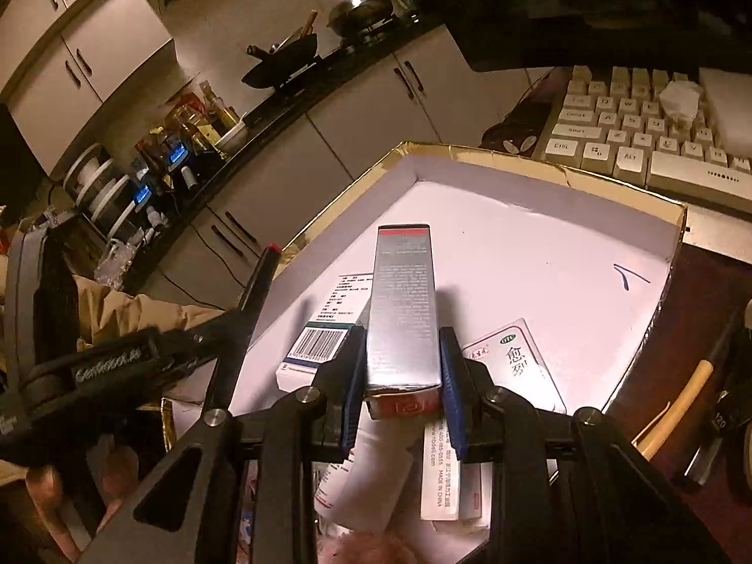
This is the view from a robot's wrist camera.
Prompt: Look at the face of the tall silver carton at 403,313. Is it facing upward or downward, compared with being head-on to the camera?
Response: up

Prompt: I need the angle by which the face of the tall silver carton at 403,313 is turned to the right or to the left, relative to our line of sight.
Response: 9° left

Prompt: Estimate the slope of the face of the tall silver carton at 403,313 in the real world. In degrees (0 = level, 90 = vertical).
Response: 18°

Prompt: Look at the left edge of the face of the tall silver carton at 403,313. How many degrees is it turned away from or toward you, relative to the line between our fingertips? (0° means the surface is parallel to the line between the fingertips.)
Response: 8° away

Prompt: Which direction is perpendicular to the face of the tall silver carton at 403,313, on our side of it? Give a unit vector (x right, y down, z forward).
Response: [-0.19, -0.60, -0.77]

